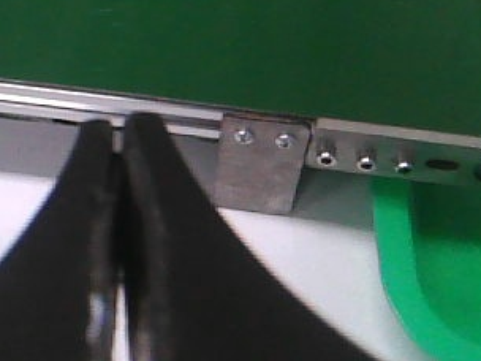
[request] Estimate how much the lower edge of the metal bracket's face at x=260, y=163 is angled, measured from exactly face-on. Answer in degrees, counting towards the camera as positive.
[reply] -59
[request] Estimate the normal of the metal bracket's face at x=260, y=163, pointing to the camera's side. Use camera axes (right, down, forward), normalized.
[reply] x=-0.05, y=0.86, z=-0.50
